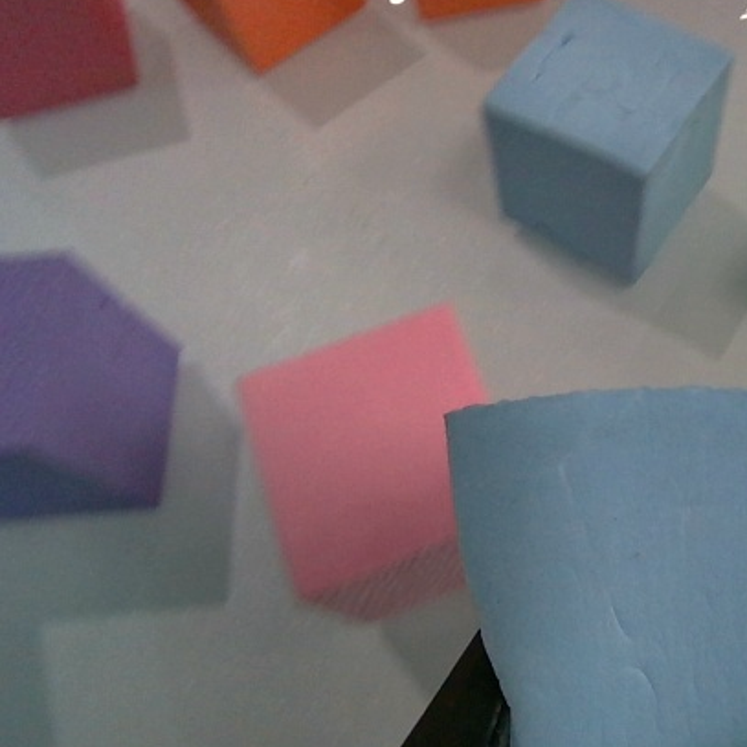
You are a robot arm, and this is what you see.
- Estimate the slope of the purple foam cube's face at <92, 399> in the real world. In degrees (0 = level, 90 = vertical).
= 90 deg.
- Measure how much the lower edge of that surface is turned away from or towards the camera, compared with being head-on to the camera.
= Towards the camera by 7 deg.
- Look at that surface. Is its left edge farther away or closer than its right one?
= Closer.
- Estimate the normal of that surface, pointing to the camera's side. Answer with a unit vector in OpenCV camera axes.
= (0.97, -0.07, -0.24)
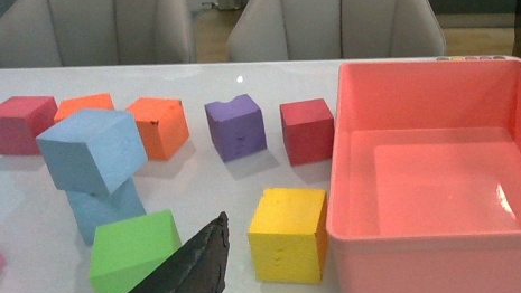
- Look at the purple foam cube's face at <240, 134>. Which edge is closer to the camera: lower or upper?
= The upper edge.
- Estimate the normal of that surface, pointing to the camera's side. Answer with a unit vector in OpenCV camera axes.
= (0.35, 0.49, -0.80)
